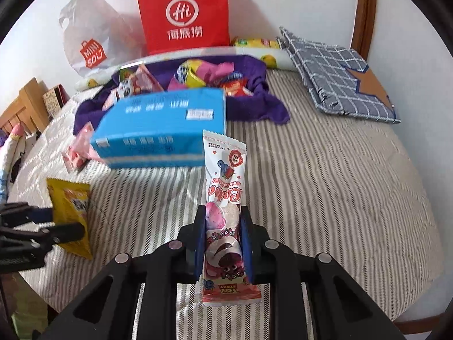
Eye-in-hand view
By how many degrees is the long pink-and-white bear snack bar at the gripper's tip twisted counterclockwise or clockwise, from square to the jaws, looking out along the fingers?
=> 0°
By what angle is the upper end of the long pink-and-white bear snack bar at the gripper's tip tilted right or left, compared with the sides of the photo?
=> 0°
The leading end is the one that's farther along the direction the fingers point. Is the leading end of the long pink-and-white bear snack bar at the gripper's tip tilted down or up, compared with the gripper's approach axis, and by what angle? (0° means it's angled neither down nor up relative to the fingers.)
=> 53° up
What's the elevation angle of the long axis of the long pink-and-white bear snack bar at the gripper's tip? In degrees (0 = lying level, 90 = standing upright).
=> 15°
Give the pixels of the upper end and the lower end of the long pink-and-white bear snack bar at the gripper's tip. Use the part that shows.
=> (224, 129) and (224, 306)
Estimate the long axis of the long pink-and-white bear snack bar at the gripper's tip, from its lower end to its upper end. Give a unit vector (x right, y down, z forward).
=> [0.00, -0.93, 0.36]
